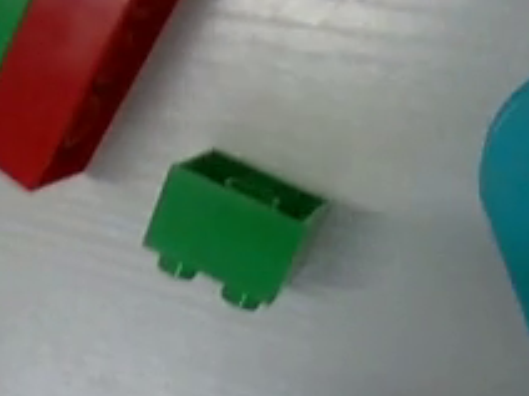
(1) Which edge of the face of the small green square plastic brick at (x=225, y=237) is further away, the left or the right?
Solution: left
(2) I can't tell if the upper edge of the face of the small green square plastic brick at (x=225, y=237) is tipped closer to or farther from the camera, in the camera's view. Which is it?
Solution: closer
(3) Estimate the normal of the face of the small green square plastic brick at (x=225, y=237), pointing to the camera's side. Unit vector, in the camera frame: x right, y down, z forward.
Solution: (-0.18, 0.11, -0.98)
